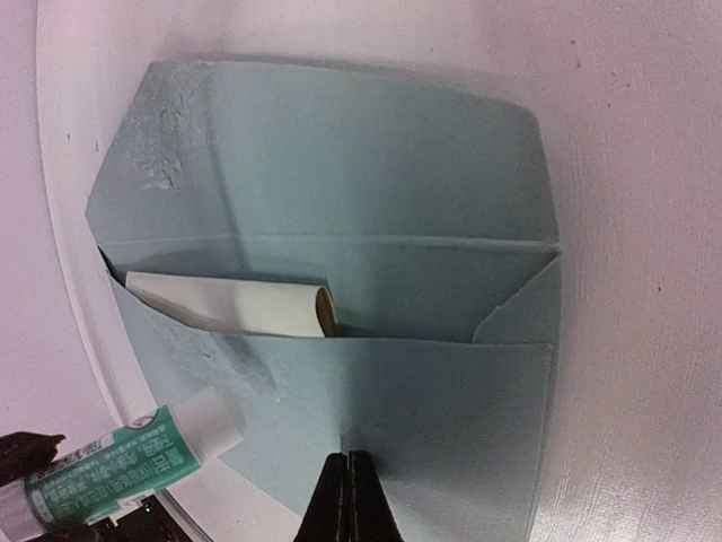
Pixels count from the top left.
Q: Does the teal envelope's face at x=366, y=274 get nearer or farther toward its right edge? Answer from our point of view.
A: nearer
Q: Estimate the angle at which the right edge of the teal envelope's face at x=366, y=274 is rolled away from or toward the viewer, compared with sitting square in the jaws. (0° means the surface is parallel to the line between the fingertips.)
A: 40 deg toward
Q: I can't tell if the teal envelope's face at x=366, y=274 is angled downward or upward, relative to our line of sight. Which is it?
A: down
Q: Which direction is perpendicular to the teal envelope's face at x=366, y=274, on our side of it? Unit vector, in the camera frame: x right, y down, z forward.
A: x=-0.62, y=0.26, z=-0.74
